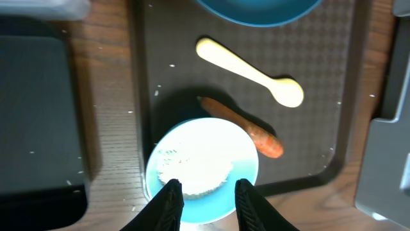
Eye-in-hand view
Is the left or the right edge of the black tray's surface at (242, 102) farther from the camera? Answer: right
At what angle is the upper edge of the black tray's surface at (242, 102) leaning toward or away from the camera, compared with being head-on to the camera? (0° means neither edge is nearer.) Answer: toward by 10°
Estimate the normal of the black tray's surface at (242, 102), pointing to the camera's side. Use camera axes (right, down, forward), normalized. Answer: x=0.26, y=0.21, z=-0.94
